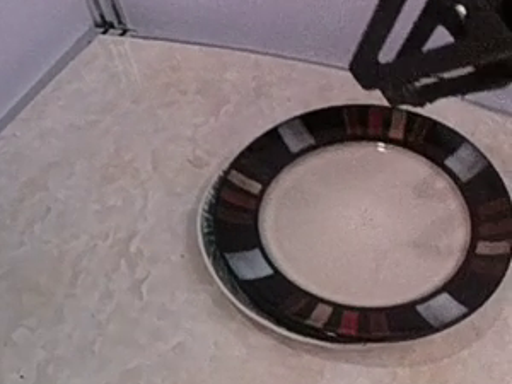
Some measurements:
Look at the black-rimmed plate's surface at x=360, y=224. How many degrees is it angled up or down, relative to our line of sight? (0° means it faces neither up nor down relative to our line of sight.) up by 42°
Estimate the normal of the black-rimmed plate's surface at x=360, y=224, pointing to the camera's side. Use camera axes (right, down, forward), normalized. (-0.13, -0.70, -0.70)
